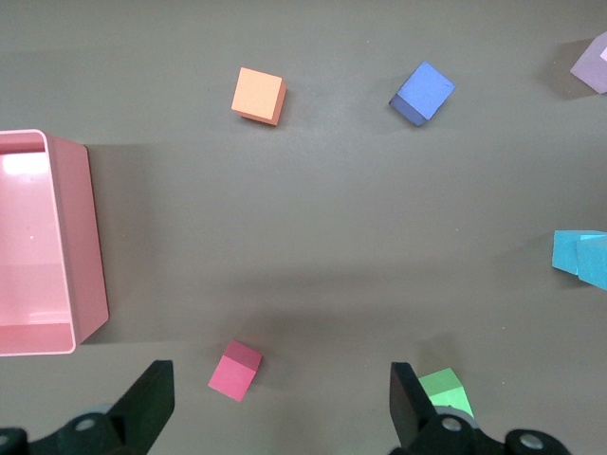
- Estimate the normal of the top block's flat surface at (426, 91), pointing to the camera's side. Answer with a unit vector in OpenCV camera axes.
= (-0.08, 0.11, -0.99)
